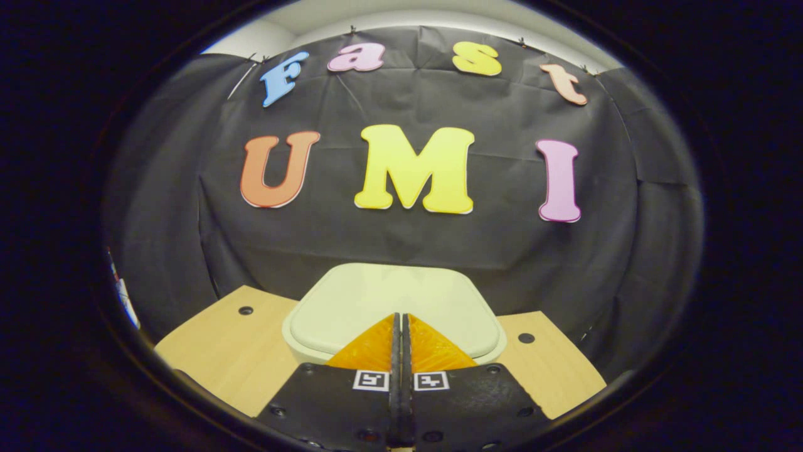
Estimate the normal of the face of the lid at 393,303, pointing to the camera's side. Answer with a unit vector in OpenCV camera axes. x=0.06, y=-0.98, z=-0.19
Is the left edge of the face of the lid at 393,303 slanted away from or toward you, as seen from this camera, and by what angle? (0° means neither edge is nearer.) 4° toward me
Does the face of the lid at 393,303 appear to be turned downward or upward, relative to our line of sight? upward
